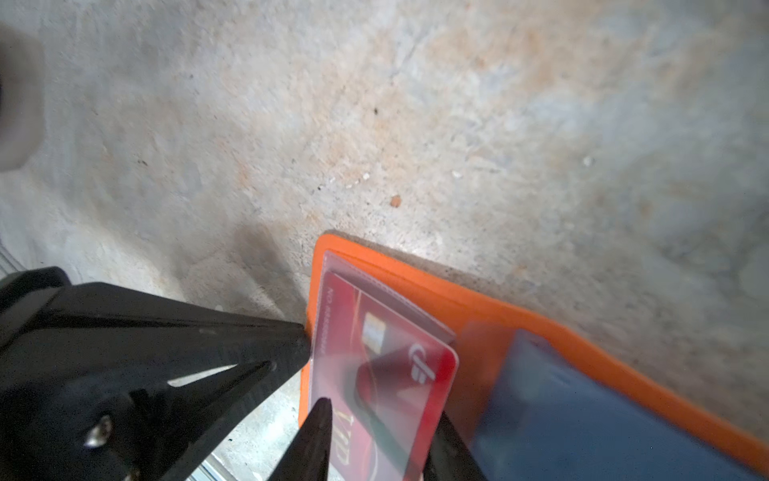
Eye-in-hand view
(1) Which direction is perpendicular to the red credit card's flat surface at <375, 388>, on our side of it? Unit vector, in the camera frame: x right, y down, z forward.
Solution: (-0.63, 0.10, -0.77)
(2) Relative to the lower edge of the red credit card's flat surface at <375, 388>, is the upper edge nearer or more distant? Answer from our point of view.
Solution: Nearer
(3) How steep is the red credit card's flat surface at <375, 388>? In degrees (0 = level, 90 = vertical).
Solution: 15 degrees
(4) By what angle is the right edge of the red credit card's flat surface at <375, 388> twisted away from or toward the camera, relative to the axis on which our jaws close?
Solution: Toward by 42 degrees
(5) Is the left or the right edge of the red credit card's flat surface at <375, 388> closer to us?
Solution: Right
